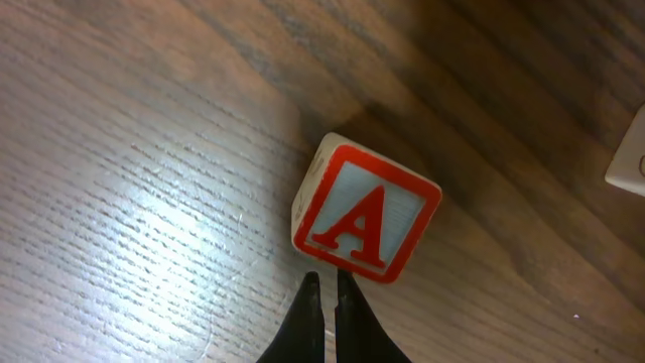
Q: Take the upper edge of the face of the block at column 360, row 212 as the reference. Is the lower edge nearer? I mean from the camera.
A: Nope
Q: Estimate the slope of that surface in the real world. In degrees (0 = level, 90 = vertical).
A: 1°
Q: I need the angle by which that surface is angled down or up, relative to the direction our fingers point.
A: 11° up
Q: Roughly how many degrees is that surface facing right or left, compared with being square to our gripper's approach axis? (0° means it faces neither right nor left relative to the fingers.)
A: 5° right
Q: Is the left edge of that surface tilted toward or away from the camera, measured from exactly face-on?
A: Toward
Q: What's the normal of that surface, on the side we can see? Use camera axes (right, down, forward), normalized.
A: [0.09, 0.23, -0.97]
